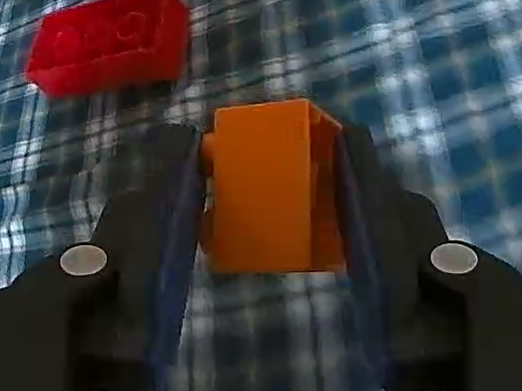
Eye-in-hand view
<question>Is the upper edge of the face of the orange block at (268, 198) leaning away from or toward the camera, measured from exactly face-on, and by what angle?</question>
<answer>Away by 1°</answer>
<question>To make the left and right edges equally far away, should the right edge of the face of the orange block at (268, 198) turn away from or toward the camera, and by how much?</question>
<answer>Turn it away from the camera by 15°</answer>
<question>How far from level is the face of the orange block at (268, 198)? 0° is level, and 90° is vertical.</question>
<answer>21°</answer>
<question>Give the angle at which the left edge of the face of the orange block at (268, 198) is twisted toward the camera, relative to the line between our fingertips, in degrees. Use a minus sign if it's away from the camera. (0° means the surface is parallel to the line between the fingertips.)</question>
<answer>-15</answer>
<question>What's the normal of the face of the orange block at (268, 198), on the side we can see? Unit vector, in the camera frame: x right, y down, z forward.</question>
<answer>(-0.28, -0.02, -0.96)</answer>
